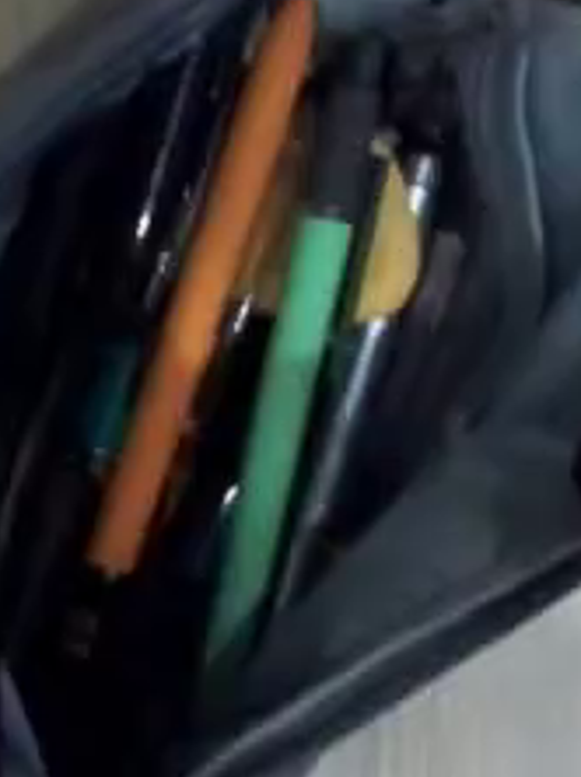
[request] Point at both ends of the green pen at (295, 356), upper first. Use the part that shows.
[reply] (370, 39) and (223, 664)
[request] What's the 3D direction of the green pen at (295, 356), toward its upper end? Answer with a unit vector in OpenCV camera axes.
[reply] x=0.22, y=-0.96, z=-0.15
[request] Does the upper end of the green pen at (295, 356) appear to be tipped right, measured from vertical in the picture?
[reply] yes
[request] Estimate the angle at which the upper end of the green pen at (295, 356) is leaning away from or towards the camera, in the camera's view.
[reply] 8° towards
